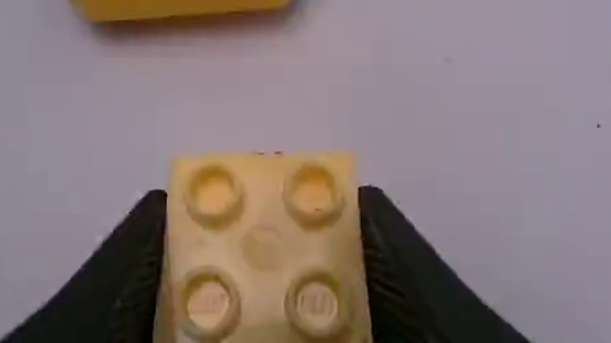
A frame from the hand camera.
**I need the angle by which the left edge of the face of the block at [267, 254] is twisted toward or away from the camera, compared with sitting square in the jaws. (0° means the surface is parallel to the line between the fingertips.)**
toward by 1 deg

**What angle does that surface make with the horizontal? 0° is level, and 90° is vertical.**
4 deg

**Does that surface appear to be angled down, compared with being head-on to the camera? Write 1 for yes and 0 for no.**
0

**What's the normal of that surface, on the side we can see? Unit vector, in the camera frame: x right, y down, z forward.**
x=0.06, y=-0.28, z=-0.96

